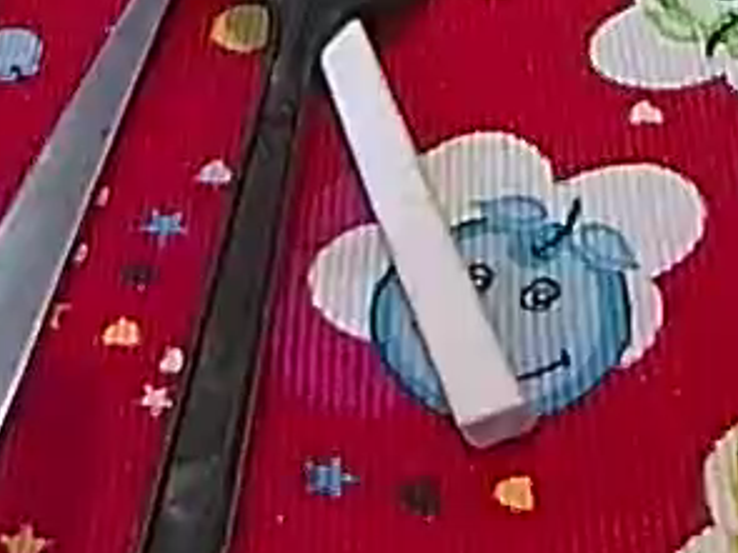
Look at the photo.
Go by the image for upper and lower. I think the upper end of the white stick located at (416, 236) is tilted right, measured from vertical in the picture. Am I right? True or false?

False

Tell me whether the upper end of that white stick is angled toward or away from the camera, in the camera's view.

Away from the camera

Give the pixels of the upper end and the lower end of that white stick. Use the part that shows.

(335, 27) and (504, 441)

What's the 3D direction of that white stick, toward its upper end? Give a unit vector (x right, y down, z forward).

(-0.25, -0.76, 0.61)

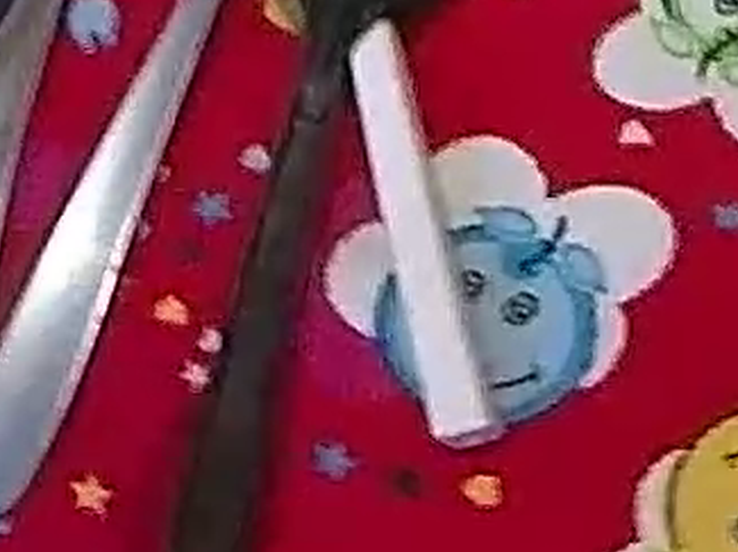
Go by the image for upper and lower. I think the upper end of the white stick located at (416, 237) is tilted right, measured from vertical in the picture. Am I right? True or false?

False

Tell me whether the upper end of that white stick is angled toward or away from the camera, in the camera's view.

Away from the camera

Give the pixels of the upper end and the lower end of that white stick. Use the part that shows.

(371, 24) and (467, 446)

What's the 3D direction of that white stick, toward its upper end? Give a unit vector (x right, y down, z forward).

(-0.15, -0.90, 0.41)

